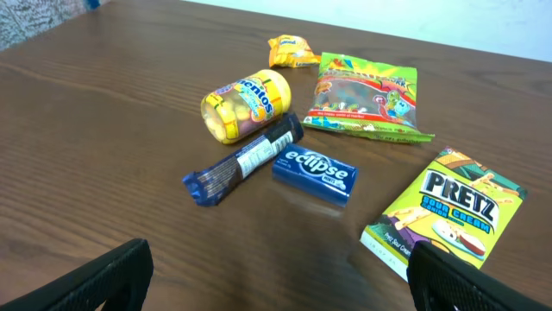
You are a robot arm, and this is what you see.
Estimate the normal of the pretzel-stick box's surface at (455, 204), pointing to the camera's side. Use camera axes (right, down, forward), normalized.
(0.05, -0.73, -0.68)

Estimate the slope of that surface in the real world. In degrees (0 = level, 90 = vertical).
4 degrees

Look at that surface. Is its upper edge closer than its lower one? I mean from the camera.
no

